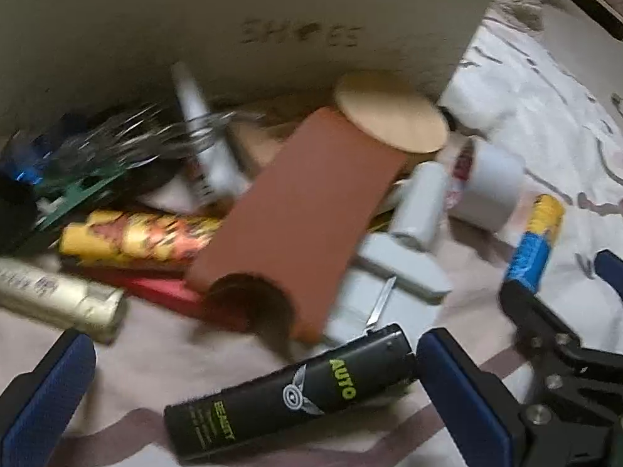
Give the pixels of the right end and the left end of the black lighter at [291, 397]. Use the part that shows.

[409, 345] and [169, 437]

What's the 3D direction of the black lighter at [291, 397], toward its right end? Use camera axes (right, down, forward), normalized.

(0.92, -0.37, 0.15)

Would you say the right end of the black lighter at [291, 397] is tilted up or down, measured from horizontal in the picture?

Up

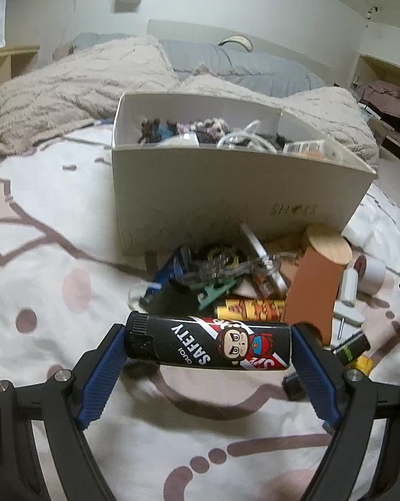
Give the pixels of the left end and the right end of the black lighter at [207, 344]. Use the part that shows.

[124, 335] and [291, 347]

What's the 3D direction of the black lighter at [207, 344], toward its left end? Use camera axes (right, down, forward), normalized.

(-1.00, -0.07, 0.06)

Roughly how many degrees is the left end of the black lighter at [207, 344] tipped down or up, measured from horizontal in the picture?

4 deg up

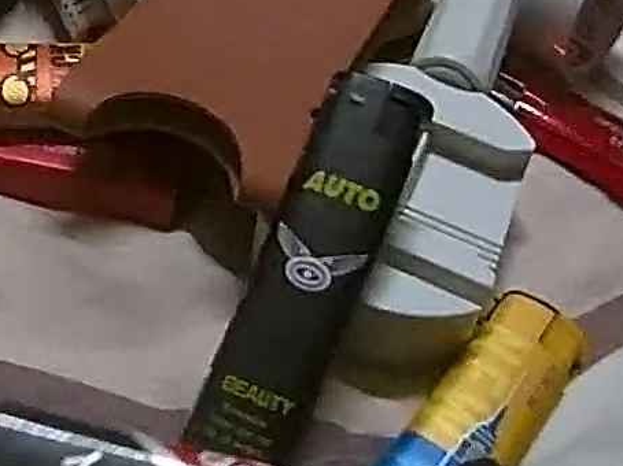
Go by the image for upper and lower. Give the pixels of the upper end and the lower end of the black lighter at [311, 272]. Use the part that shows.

[387, 80] and [226, 461]

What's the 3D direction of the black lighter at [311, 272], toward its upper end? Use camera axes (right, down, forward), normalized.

(0.37, -0.88, 0.30)

